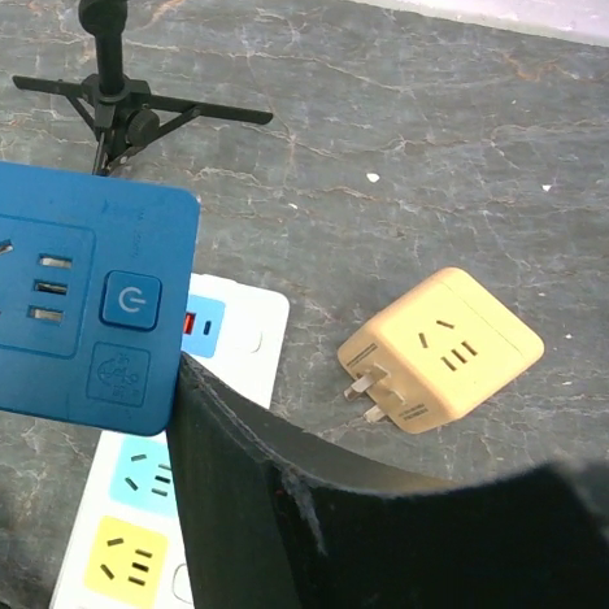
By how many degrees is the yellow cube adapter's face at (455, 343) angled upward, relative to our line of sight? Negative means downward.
20

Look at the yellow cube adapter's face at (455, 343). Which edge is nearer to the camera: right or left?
The left edge.

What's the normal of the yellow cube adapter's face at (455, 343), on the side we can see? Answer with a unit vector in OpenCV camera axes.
[0.25, -0.36, -0.90]

